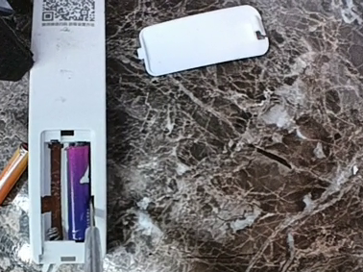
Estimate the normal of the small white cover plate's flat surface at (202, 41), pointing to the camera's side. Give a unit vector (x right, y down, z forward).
[-0.19, -0.15, -0.97]

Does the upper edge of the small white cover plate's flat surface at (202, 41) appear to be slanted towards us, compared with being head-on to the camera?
no

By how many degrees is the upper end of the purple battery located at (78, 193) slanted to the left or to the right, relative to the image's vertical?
right by 1°

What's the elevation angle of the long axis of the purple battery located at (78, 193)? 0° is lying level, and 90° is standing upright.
0°

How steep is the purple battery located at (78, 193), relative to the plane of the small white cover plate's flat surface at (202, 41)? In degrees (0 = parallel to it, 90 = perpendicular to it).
0°

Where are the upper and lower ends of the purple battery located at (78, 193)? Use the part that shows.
(79, 145) and (78, 240)

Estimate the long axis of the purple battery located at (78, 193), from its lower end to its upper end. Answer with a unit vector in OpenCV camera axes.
[0.01, -0.99, 0.16]

